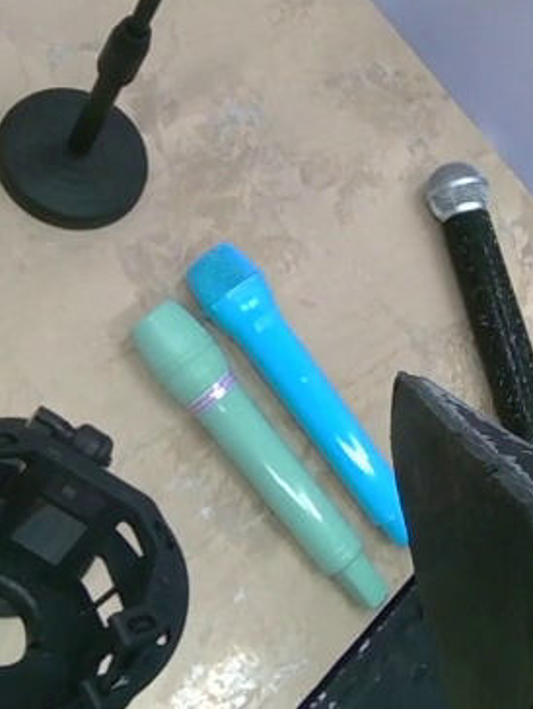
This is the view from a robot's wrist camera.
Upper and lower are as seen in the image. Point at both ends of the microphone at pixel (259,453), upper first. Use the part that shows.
(150,313) and (378,605)
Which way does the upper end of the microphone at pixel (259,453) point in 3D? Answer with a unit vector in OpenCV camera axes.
x=-0.61, y=-0.78, z=-0.11
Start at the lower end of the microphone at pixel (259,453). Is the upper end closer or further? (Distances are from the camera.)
Closer.
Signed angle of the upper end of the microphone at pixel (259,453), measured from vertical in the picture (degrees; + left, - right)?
38
